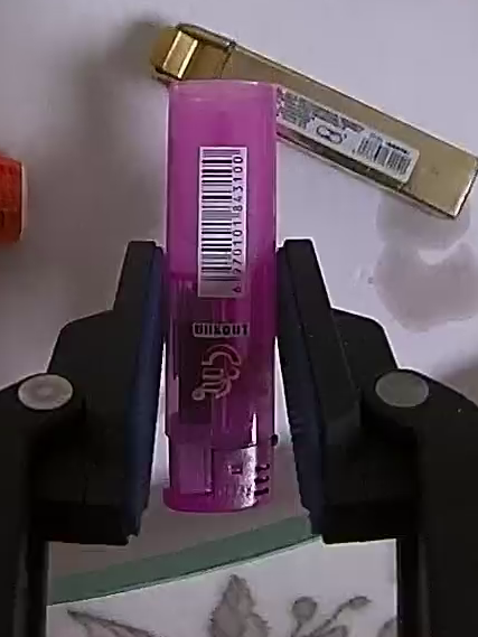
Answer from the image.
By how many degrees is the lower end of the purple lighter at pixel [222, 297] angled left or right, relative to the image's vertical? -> 0°
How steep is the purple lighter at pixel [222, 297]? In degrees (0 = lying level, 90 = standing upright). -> 5°
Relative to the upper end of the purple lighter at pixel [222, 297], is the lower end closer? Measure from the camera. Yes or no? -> No
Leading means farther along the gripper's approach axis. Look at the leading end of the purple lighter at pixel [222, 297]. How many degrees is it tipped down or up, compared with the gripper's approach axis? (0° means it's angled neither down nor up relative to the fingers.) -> 67° up
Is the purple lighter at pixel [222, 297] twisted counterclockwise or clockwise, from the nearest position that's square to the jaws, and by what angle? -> 0°
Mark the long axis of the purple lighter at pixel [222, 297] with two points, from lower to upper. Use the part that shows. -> [222, 512] and [222, 81]
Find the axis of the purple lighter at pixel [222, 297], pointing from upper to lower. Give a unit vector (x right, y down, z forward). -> x=0.00, y=0.98, z=0.19
